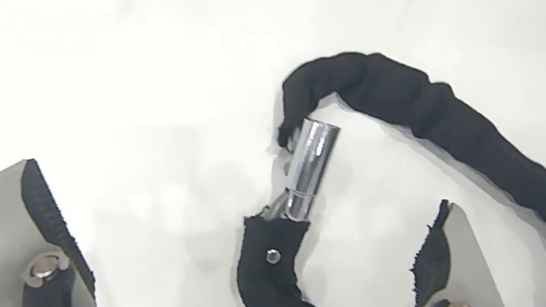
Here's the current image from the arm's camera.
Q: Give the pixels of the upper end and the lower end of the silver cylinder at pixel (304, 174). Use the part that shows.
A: (322, 121) and (287, 225)
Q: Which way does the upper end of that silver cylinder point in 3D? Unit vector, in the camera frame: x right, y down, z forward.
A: (0.31, -0.95, 0.00)
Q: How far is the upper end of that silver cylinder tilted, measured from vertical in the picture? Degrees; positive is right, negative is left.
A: 19
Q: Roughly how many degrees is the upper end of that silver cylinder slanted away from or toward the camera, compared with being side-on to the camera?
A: Toward by 1°.
